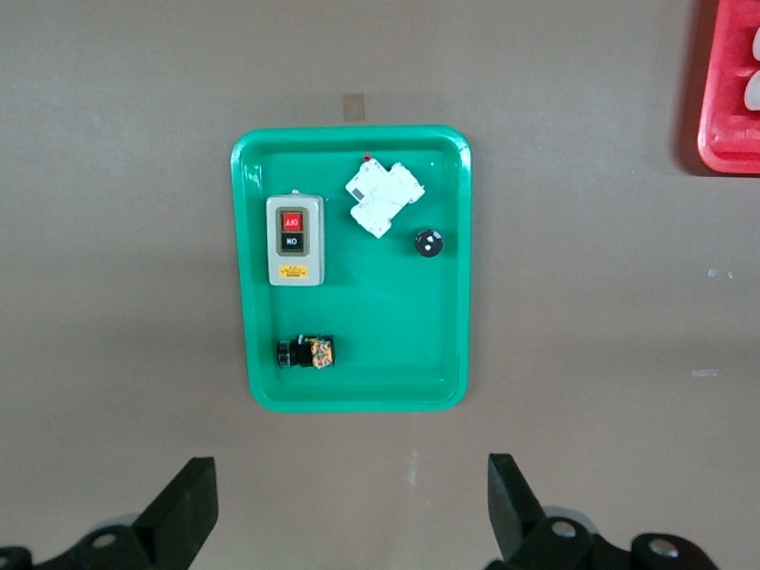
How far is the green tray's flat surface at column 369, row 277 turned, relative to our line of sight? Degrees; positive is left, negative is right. 3
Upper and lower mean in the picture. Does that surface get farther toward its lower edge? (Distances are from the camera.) yes
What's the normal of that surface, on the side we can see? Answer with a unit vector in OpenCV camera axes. x=-0.02, y=0.20, z=-0.98
